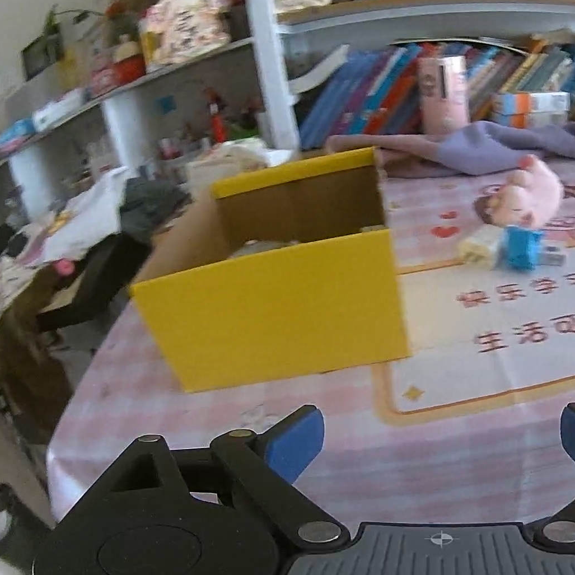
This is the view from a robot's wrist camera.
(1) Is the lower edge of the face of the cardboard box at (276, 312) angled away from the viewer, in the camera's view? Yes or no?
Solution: Yes.
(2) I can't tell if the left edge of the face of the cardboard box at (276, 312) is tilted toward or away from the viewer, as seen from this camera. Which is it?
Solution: Away.
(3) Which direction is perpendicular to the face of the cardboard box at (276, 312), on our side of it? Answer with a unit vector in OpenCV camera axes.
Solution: x=-0.12, y=0.54, z=-0.83
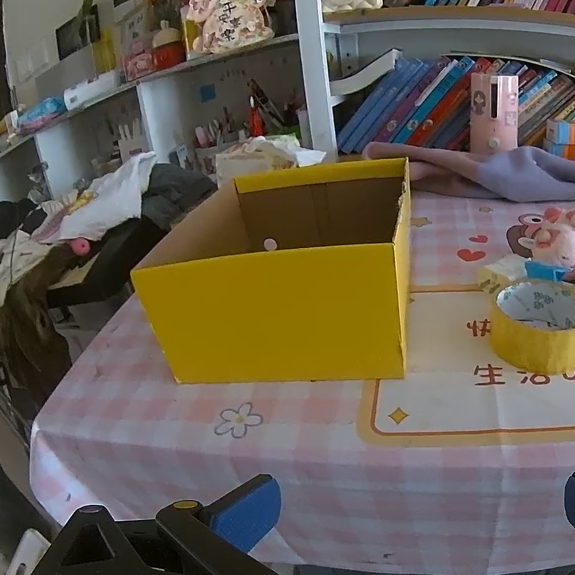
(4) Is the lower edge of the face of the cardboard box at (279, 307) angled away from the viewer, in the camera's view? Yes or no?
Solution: Yes.
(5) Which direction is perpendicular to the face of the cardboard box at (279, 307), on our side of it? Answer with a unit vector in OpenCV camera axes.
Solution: x=-0.25, y=0.51, z=-0.82
